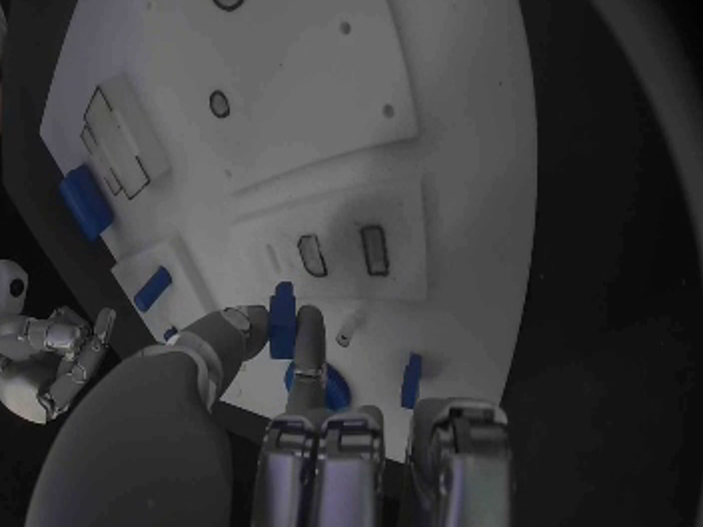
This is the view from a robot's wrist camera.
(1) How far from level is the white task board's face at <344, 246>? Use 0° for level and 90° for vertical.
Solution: 1 degree
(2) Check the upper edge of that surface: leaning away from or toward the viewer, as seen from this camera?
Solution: toward the viewer
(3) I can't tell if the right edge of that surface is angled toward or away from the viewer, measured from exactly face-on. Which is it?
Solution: toward the viewer
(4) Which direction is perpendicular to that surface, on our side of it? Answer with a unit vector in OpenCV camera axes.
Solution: [-0.27, 0.53, -0.80]
